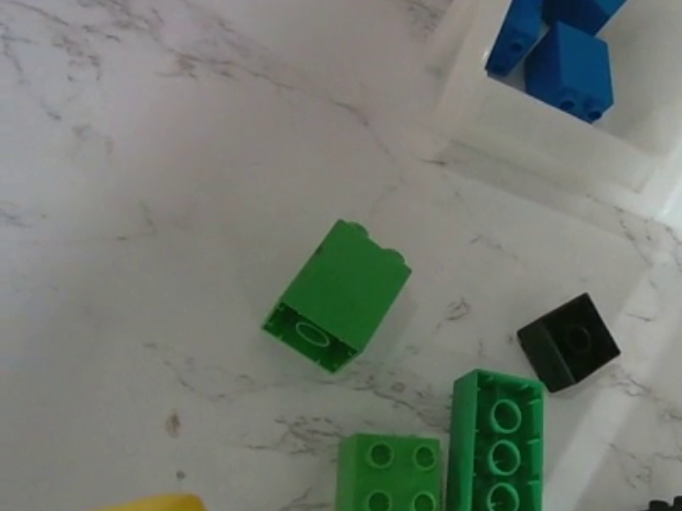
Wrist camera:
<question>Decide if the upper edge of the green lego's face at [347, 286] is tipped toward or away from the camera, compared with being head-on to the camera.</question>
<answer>away</answer>
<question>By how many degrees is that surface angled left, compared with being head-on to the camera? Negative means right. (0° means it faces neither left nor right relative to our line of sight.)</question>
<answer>-19</answer>
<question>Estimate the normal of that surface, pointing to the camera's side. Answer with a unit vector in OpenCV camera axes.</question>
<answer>(0.30, -0.38, -0.88)</answer>
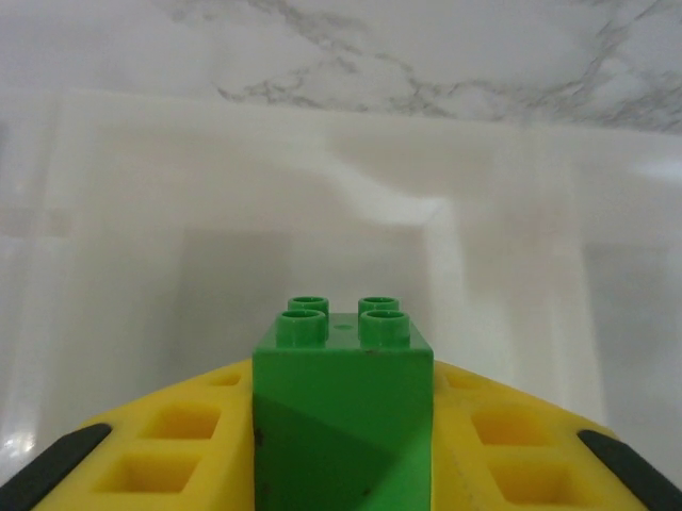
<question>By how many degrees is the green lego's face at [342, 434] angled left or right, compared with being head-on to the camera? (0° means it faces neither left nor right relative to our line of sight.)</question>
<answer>1° left</answer>
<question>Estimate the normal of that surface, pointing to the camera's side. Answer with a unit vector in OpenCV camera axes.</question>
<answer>(-0.02, 0.06, -1.00)</answer>
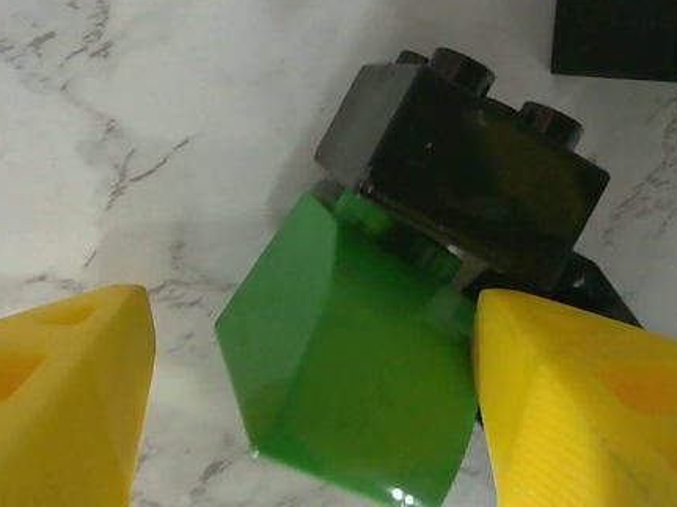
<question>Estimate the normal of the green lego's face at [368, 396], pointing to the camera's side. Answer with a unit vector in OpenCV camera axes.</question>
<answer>(0.39, -0.02, -0.92)</answer>
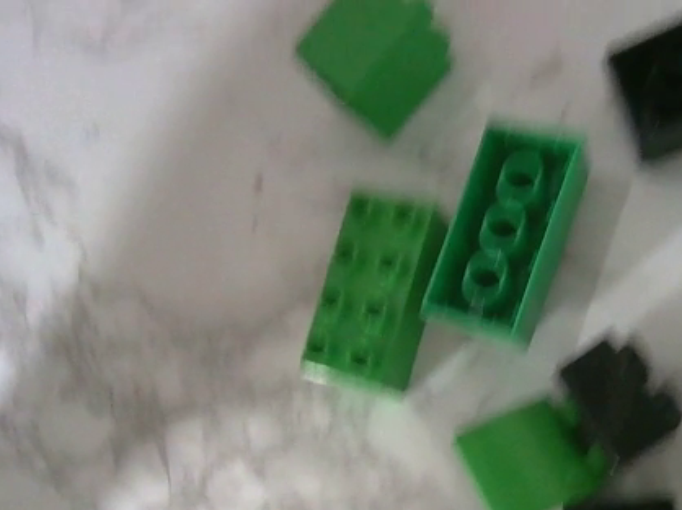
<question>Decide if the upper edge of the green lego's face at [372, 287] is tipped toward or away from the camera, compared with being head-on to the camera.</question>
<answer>away</answer>
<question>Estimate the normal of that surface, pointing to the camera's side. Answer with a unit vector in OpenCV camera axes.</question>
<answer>(-0.43, -0.31, -0.85)</answer>
